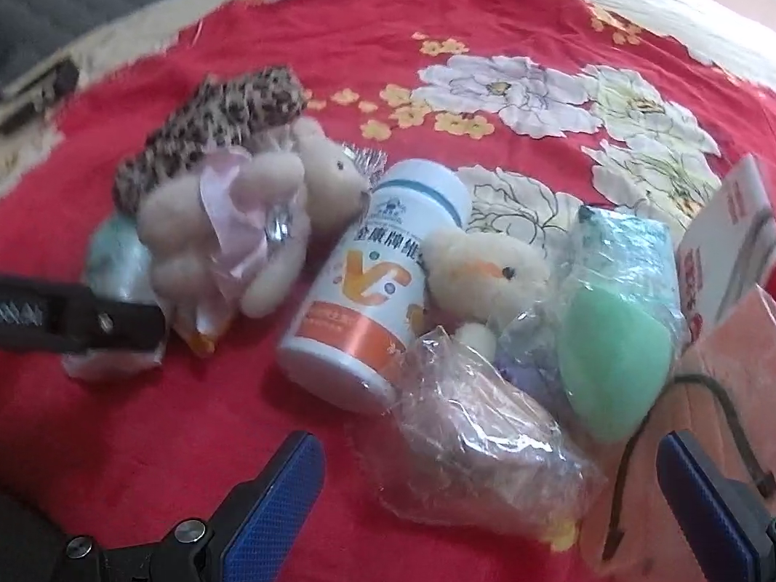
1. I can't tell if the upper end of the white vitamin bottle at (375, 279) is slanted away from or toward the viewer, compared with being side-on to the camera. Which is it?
Away from the viewer.
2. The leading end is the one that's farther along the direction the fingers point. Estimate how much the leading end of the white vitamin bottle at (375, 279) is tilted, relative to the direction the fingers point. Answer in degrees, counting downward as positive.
-42
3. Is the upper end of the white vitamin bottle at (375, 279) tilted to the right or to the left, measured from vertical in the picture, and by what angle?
To the right by 24 degrees.
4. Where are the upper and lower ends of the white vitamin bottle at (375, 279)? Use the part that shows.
(431, 159) and (325, 402)
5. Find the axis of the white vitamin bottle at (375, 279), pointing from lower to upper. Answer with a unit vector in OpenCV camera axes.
(0.33, -0.80, 0.51)
